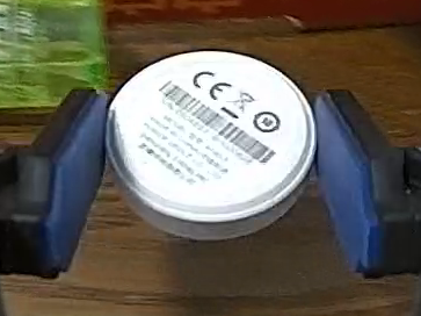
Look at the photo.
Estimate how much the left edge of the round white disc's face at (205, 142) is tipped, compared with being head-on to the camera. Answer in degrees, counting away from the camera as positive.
1
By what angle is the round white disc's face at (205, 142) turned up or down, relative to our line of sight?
36° up
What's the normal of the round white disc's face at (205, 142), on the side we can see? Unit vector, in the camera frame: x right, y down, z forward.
[-0.01, -0.57, -0.82]
